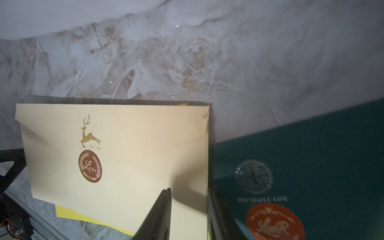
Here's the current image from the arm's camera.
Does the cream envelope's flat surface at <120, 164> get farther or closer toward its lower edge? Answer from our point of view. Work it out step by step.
Normal (right, down, forward): [-0.33, 0.20, -0.92]
Result: Farther
